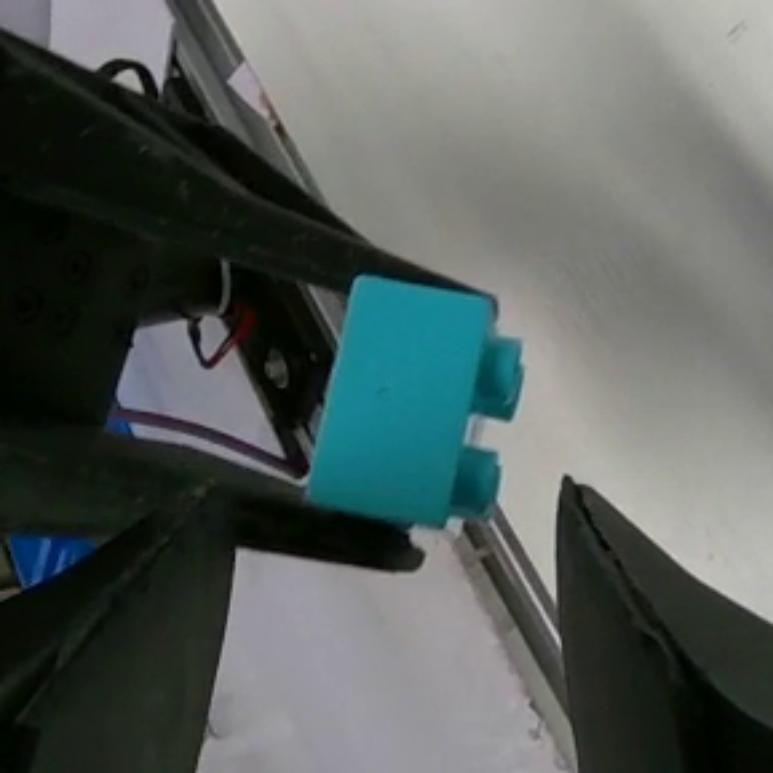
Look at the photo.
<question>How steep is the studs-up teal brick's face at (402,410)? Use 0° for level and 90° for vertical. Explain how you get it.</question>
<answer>Normal (right, down, forward): [-0.11, -0.14, -0.98]
Up: [-0.85, 0.23, -0.47]
Result: 59°</answer>
